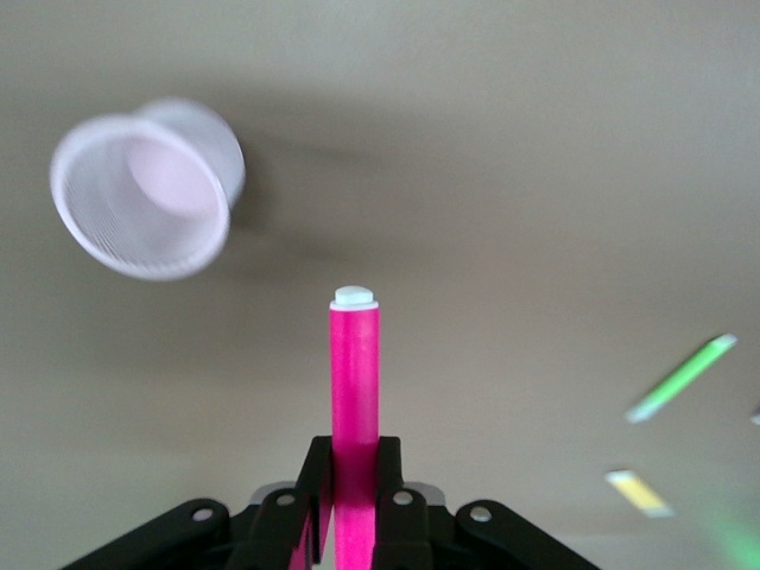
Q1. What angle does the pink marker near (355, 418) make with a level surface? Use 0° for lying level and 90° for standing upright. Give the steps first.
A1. Ends: lower (354, 569); upper (357, 286)
Axis, upper to lower (right, down, forward): (-0.02, 0.99, 0.16)
Up: (0.12, 0.49, -0.86)
Result: 20 degrees

